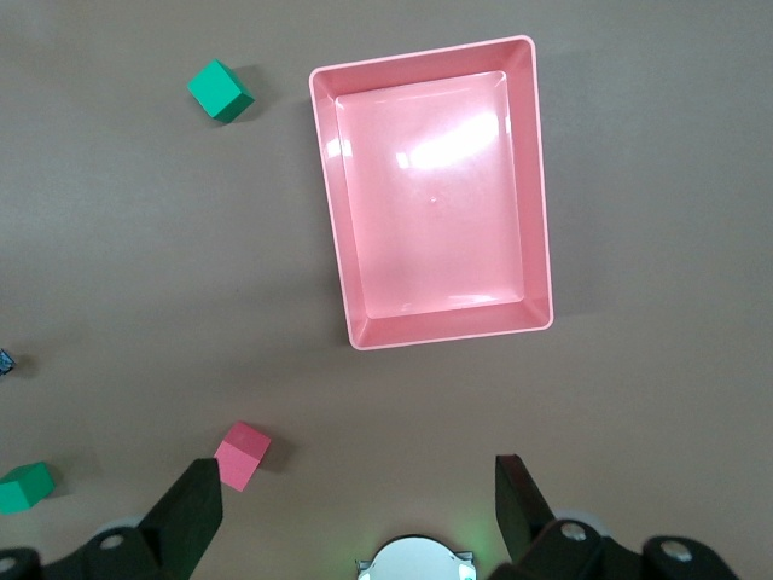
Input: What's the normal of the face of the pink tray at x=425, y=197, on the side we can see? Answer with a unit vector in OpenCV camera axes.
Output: (-0.07, 0.22, -0.97)
